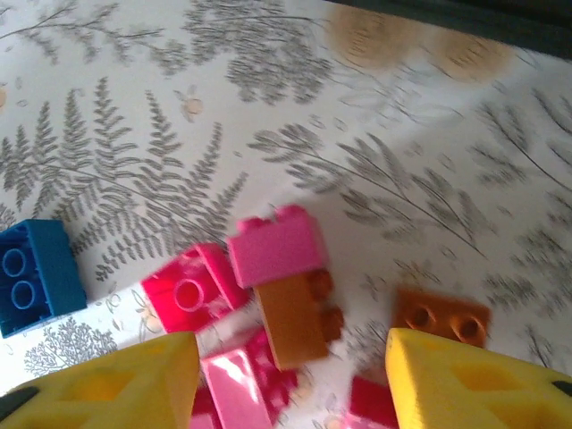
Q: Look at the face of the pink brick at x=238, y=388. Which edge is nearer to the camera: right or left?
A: Right
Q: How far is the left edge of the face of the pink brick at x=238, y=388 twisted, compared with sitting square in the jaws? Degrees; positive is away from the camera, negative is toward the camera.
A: 11
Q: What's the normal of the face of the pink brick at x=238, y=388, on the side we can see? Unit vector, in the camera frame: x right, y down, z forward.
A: [-0.20, -0.07, -0.98]
